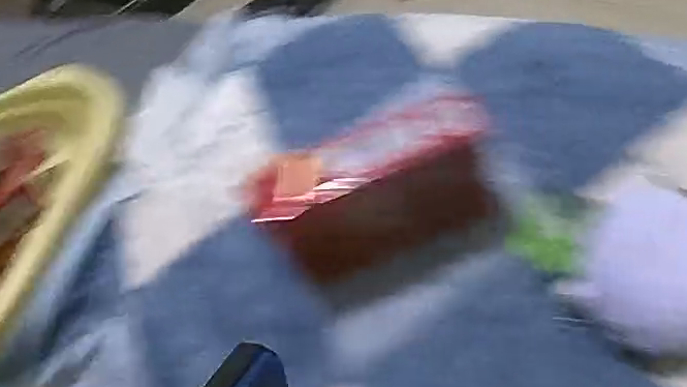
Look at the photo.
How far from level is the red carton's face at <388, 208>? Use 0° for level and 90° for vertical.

88 deg

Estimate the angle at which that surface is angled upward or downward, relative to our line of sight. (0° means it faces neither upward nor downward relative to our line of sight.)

downward by 39 deg

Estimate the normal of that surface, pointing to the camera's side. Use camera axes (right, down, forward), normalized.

(0.19, 0.60, -0.78)

